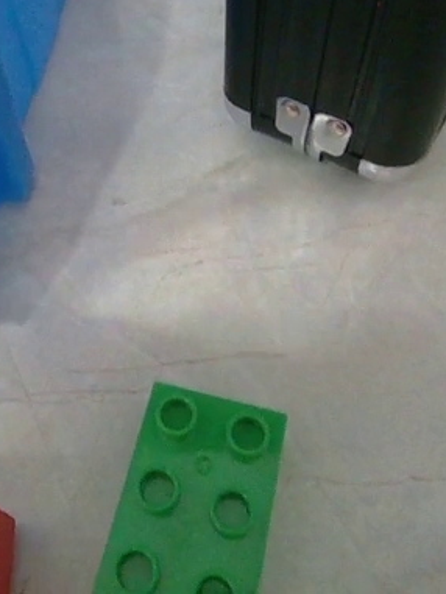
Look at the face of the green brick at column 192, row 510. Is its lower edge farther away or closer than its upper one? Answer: Closer.
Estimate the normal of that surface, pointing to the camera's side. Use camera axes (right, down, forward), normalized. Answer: x=0.04, y=-0.52, z=-0.85
